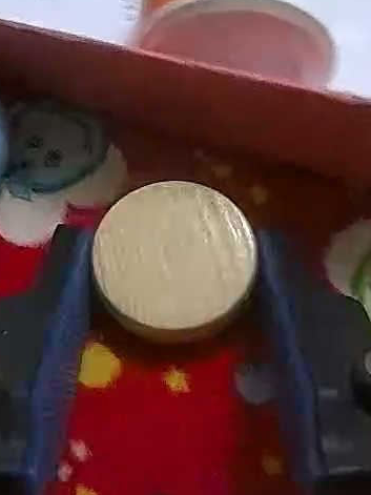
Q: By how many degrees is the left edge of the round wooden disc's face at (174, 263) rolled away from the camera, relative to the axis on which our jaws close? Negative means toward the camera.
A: 5
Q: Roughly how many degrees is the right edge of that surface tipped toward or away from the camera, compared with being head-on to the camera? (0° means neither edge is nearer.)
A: toward by 5 degrees
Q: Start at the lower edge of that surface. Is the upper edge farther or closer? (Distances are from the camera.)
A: farther
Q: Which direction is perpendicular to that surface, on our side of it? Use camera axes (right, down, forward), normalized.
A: x=-0.07, y=-0.37, z=-0.93
